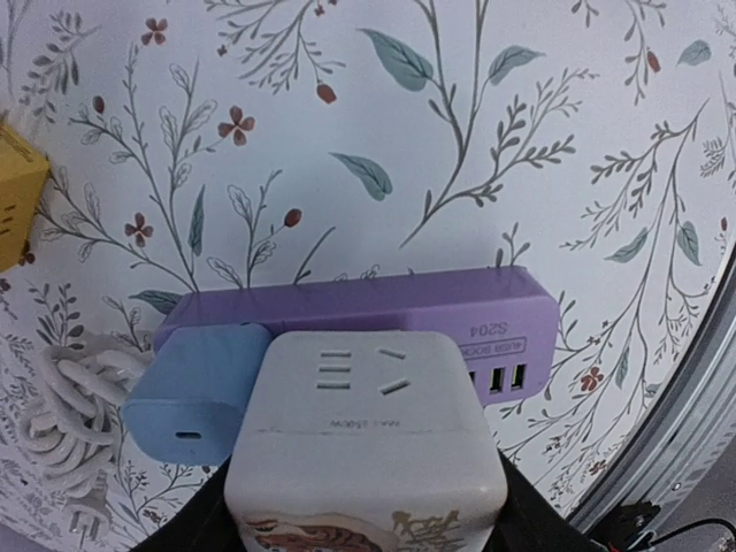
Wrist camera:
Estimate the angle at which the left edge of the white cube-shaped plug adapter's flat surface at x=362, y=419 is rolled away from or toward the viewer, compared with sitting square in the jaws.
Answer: toward the viewer by 1 deg
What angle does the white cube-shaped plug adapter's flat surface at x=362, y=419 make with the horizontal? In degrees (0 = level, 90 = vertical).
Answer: 88 deg
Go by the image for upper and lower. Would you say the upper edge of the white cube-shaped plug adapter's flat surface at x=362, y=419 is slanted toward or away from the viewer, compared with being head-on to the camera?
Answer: away from the viewer
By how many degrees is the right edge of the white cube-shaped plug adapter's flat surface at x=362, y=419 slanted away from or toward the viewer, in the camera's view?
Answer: away from the viewer by 1 deg
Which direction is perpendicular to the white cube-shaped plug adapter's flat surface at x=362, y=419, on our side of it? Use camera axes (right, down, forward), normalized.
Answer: (0.02, -0.92, -0.40)
